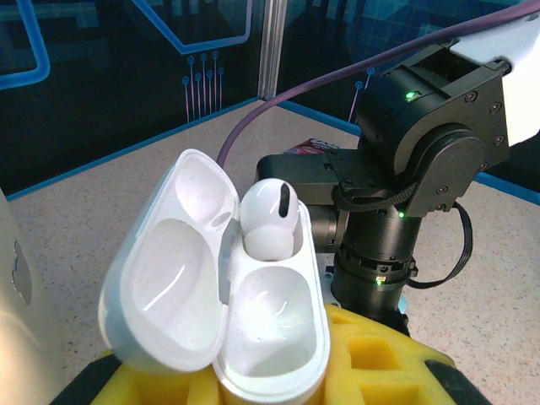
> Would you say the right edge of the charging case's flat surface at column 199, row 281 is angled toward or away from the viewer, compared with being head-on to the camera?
away
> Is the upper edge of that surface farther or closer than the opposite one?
farther
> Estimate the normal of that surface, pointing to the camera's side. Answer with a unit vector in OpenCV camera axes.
[0.73, -0.57, -0.38]
